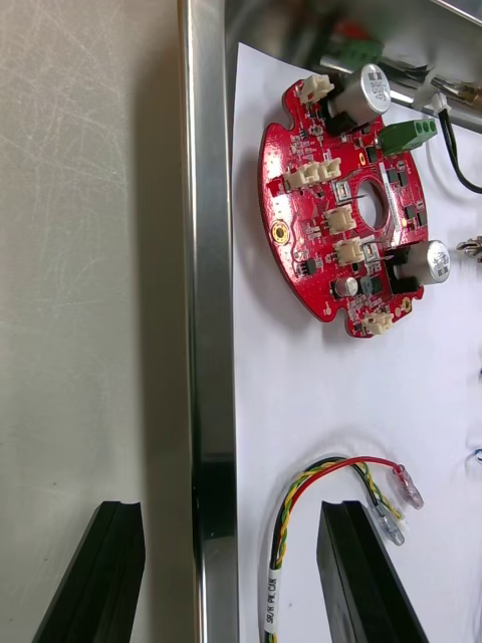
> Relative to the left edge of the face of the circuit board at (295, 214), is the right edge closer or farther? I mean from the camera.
Farther.
